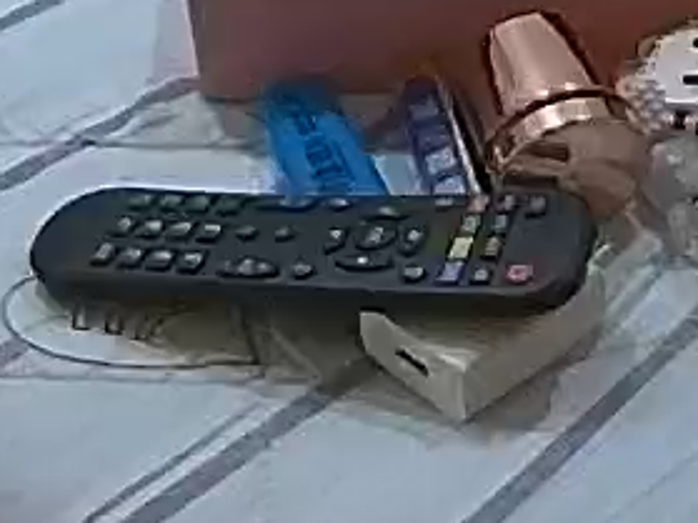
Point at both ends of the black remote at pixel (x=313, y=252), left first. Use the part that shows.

(x=32, y=238) and (x=594, y=246)

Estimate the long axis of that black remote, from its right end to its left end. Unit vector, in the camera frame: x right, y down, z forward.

x=-0.95, y=-0.02, z=0.31

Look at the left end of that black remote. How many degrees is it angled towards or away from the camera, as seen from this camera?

20 degrees away

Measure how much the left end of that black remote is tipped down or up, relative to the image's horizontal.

1 degree up

